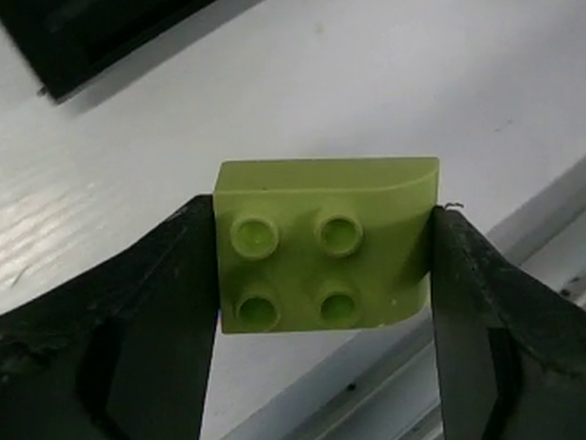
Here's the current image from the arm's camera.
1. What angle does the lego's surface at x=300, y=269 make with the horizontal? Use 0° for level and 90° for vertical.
26 degrees
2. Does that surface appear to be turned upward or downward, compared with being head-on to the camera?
Downward
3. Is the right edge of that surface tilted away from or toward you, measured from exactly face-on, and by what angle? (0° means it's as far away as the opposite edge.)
7 degrees away from me
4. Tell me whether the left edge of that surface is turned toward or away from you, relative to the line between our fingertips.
Toward me
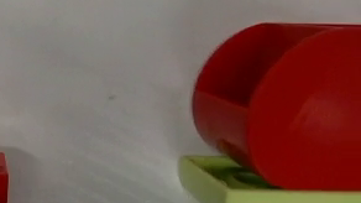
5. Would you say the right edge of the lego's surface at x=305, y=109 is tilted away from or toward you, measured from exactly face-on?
Away from me
